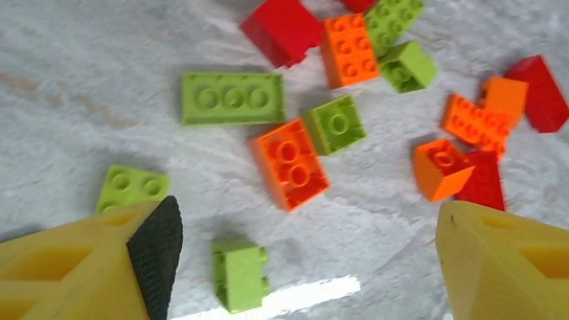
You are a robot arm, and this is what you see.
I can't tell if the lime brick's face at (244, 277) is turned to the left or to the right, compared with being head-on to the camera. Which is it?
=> To the right
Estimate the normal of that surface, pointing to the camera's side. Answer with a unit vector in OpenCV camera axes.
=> [0.37, 0.03, -0.93]
